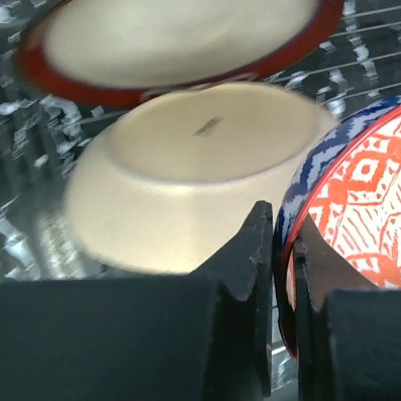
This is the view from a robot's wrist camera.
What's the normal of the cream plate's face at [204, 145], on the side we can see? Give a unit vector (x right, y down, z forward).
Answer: (-0.16, -0.78, -0.61)
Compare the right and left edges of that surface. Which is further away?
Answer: Left
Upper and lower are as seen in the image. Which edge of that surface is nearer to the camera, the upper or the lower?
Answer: Lower
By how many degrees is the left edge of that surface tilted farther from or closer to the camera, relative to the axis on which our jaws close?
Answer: 3° farther
